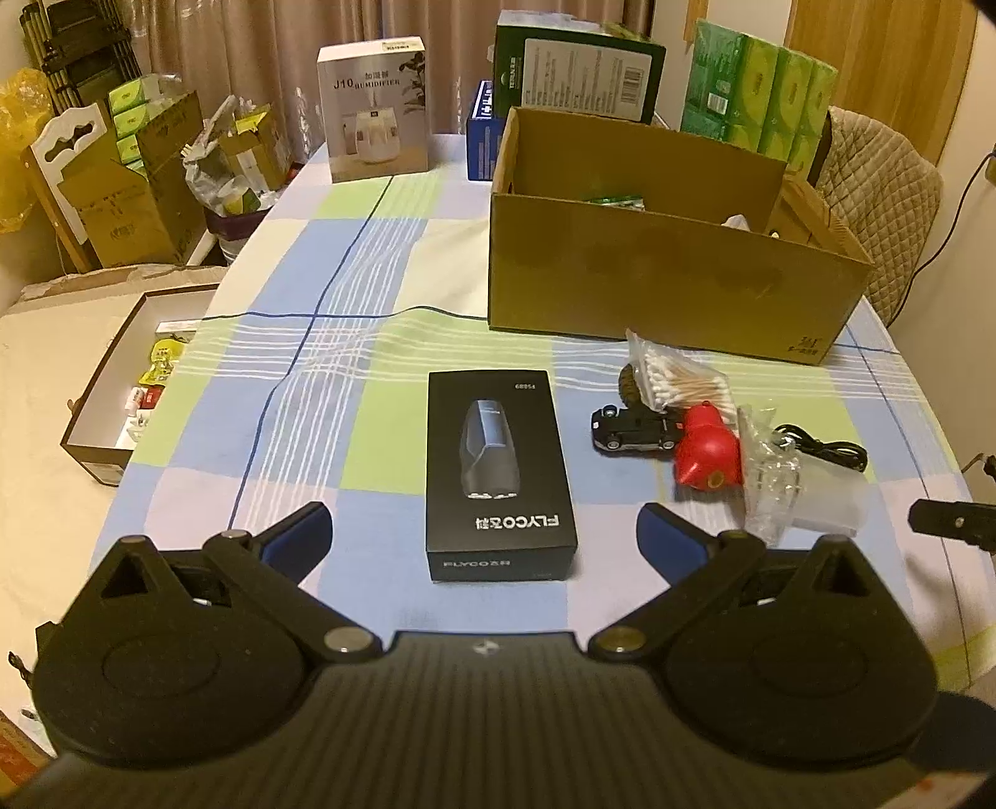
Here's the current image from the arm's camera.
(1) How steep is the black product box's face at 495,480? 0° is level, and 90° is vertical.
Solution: 2 deg
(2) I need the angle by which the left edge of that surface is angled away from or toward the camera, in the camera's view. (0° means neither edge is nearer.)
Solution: 4 deg toward
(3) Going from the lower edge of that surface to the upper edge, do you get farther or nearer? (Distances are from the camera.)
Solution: Farther
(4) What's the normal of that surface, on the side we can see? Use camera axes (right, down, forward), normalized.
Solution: (0.06, -0.63, -0.78)
